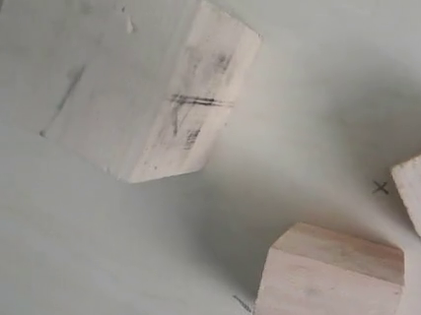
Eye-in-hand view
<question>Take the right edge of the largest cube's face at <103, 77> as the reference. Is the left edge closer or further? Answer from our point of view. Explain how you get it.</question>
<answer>Normal (right, down, forward): (-0.34, 0.07, -0.94)
Result: further</answer>
